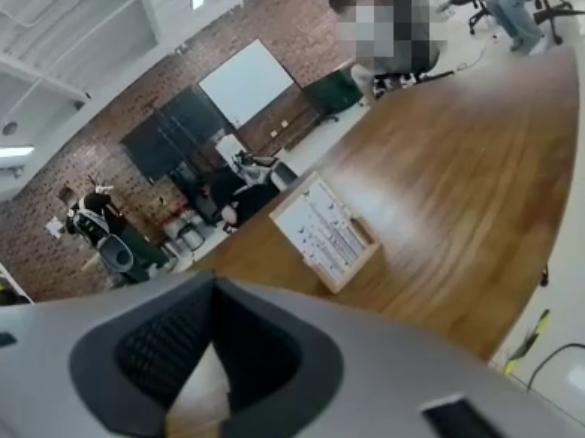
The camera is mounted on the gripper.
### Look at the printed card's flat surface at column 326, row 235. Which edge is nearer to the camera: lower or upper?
the upper edge

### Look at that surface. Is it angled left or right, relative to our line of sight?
right

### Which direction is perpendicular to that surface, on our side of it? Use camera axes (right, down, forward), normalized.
[0.26, 0.08, -0.96]

